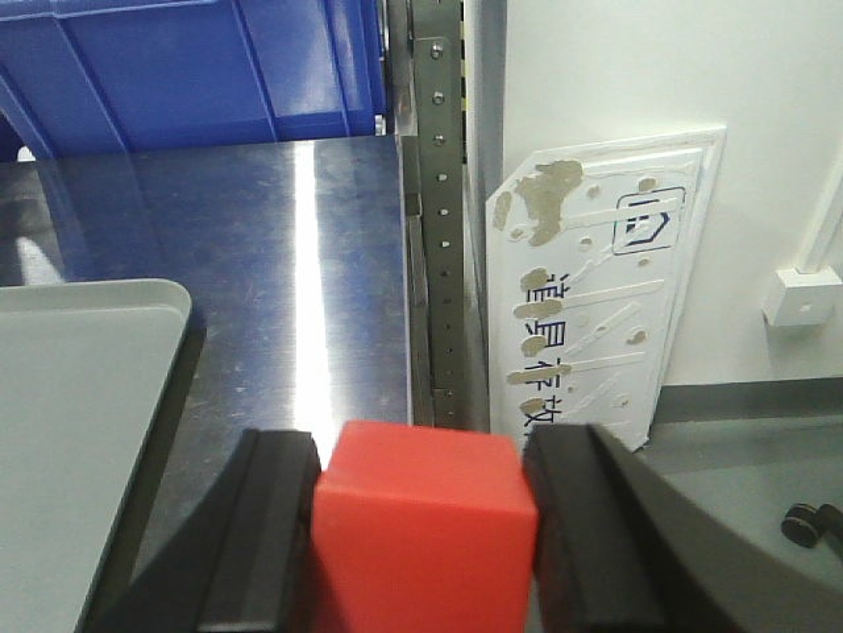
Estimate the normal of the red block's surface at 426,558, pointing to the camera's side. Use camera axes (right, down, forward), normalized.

[0.01, 0.25, -0.97]

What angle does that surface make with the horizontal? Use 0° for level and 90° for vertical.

61 degrees.

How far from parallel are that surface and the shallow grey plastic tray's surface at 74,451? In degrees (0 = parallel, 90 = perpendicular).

60 degrees.

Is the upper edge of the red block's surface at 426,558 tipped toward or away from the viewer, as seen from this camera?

Toward the viewer.

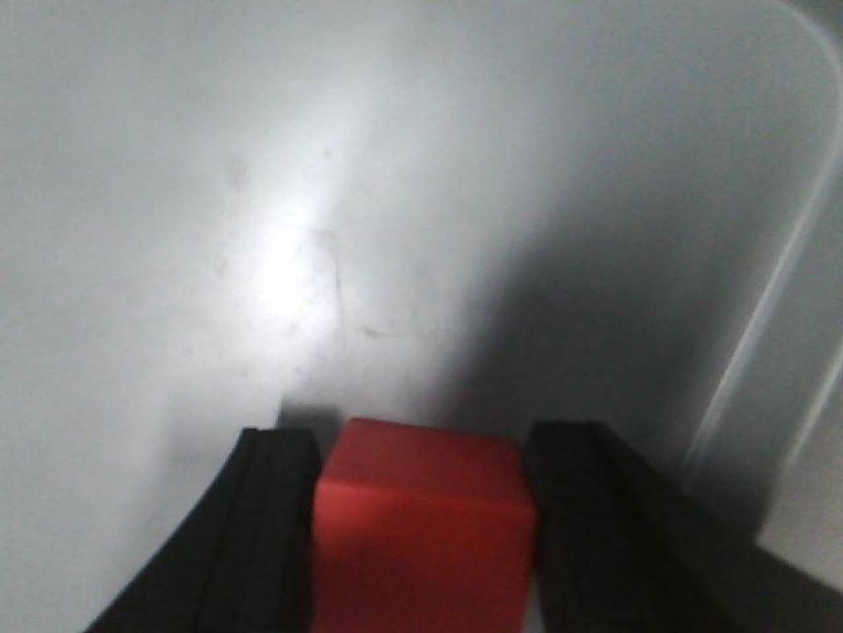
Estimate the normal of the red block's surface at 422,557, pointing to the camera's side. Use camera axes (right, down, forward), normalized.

[0.00, 0.14, -0.99]

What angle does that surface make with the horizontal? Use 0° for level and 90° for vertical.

4 degrees.

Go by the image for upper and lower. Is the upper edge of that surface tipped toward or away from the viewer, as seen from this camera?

Toward the viewer.

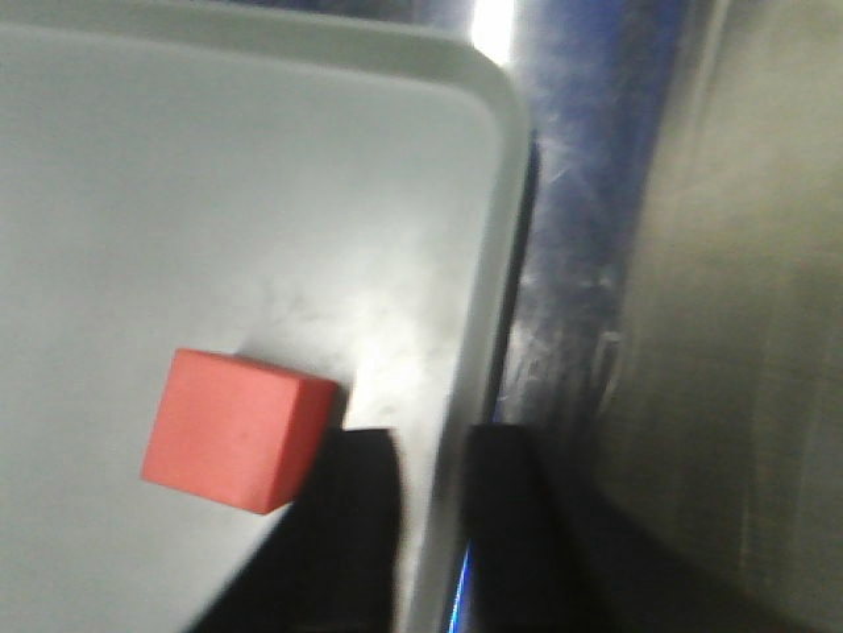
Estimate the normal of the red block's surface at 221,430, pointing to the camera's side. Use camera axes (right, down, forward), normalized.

[-0.12, -0.15, -0.98]

